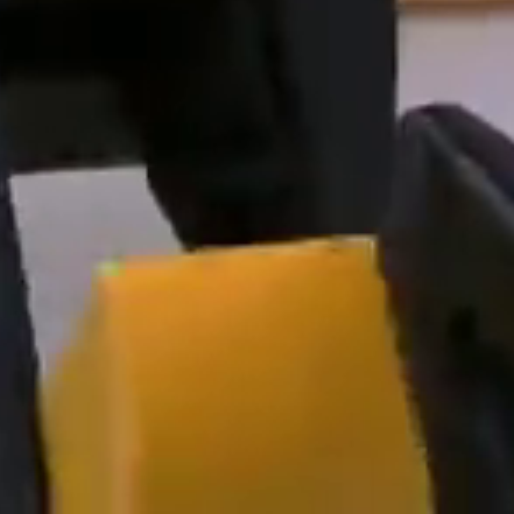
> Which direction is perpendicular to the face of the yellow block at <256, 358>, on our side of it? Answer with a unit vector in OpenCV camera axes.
(0.31, -0.10, -0.95)
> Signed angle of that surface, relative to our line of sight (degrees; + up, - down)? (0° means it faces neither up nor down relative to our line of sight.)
2
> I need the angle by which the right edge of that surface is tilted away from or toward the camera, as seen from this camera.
Away by 18 deg
